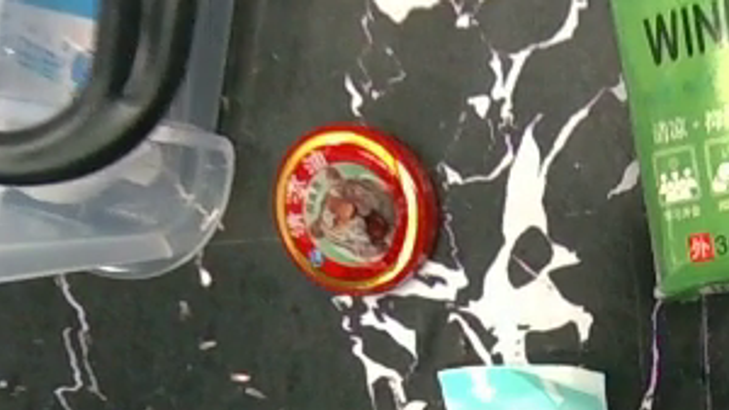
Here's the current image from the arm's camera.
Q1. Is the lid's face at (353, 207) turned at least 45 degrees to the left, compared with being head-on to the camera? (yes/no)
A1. No.

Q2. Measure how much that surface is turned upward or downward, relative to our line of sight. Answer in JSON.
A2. {"direction": "down", "degrees": 1}

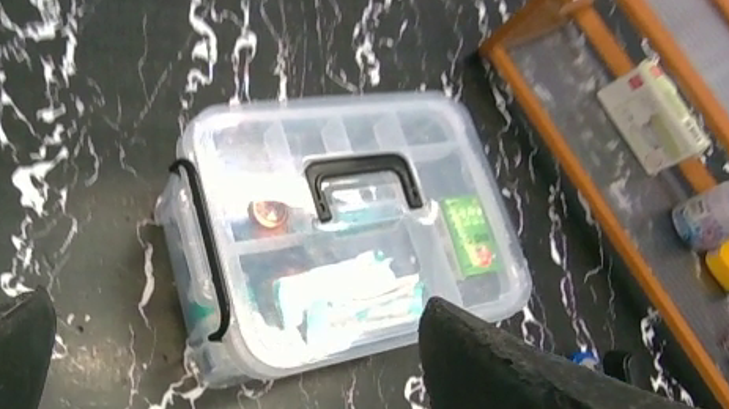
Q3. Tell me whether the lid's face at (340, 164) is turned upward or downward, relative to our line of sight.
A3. Up.

